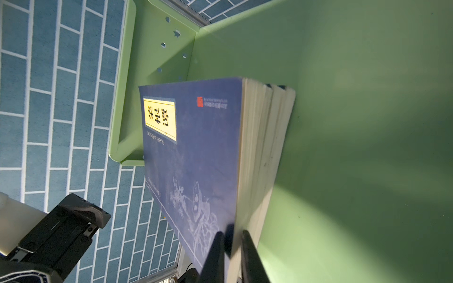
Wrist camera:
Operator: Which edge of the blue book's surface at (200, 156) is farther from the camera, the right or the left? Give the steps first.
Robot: Normal (right, down, forward): (-0.77, 0.09, -0.63)
Result: left
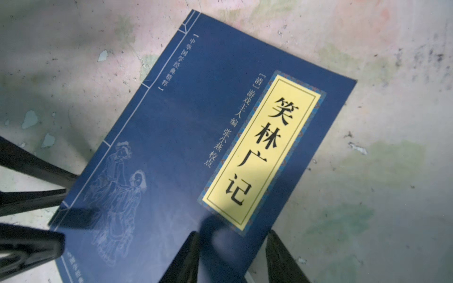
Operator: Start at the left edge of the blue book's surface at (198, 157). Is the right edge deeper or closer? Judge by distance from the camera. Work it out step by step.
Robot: Normal (right, down, forward): (-0.17, -0.22, -0.96)
Result: closer
